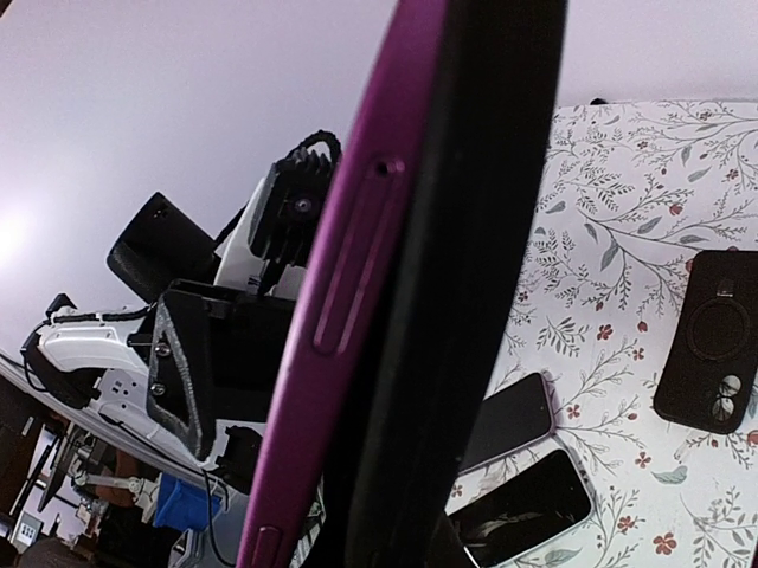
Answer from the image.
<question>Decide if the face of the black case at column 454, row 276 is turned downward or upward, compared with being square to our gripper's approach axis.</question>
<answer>upward</answer>
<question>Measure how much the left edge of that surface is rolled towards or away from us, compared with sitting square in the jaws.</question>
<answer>away from us by 1 deg</answer>
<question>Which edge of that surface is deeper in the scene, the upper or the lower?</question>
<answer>the lower edge</answer>
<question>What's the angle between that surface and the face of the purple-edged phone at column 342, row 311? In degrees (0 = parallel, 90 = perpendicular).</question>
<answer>3 deg</answer>
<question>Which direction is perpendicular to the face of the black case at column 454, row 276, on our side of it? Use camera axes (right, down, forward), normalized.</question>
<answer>x=-0.02, y=0.19, z=-0.98</answer>
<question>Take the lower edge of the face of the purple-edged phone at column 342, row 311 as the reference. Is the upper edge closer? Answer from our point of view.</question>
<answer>yes</answer>
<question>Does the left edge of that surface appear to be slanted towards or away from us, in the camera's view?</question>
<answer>away from us</answer>
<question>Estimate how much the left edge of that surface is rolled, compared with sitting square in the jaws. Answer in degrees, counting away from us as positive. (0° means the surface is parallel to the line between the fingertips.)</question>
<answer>4</answer>
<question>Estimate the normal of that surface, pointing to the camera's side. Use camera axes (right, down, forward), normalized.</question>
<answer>x=-0.07, y=0.21, z=-0.98</answer>
